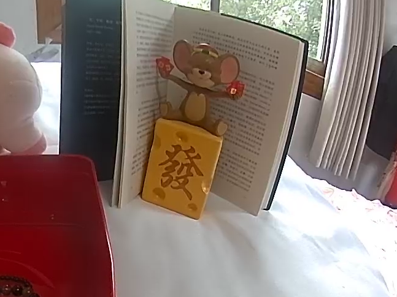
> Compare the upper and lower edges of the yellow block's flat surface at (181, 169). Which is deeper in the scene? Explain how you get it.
Normal (right, down, forward): x=-0.11, y=0.17, z=-0.98
Result: lower
